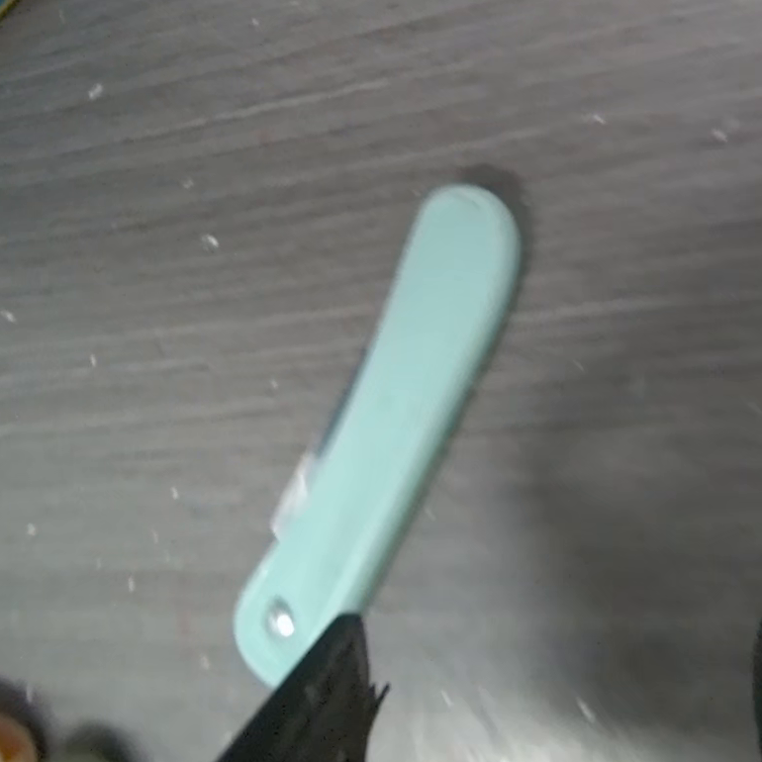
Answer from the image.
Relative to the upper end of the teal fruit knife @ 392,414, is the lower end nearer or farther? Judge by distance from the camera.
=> Farther
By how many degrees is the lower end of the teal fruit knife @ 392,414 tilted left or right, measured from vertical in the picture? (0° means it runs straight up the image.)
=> Left by 24°
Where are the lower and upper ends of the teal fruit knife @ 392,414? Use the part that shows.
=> 270,685 and 491,194
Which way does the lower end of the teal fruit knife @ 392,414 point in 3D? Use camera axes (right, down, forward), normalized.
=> (-0.40, 0.88, 0.26)
